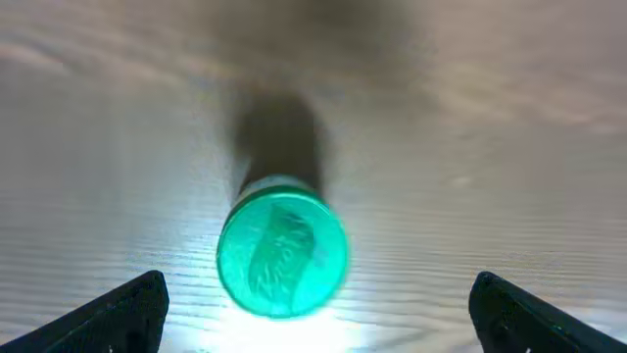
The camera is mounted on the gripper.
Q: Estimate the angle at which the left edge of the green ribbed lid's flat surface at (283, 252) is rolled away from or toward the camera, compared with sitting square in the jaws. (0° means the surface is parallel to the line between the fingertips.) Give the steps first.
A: Normal (right, down, forward): (0.13, 0.10, -0.99)
Line between the fingertips: (1.00, 0.01, -0.01)
Result: toward the camera by 8°
